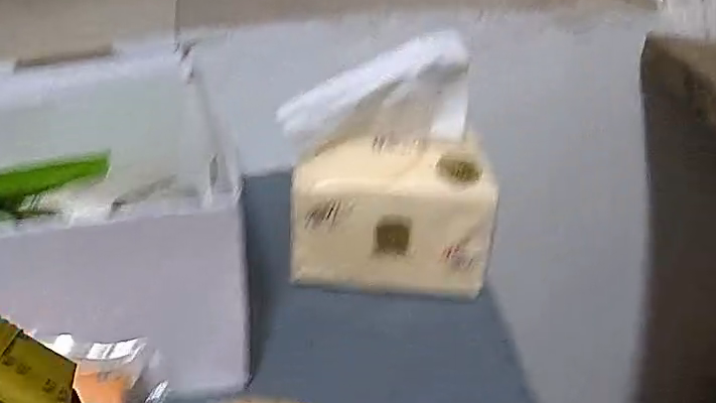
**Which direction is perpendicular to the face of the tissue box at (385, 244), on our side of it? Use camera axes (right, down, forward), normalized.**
[-0.02, 0.51, -0.86]

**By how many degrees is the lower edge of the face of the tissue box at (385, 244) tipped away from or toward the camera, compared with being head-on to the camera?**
away by 34°

